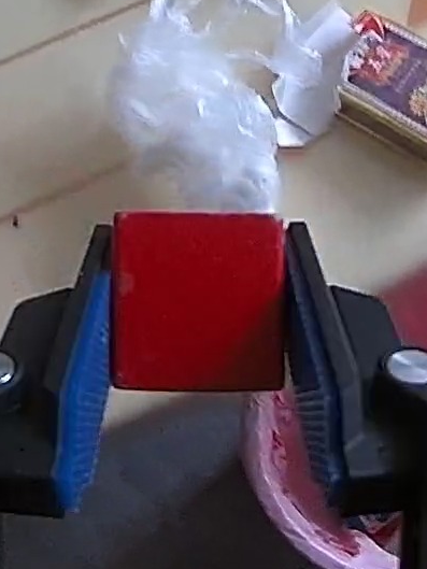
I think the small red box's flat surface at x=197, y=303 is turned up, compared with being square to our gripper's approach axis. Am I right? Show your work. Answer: Normal (right, down, forward): x=-0.03, y=0.04, z=-1.00
Fingers: x=-0.02, y=-0.54, z=0.84
Result: yep
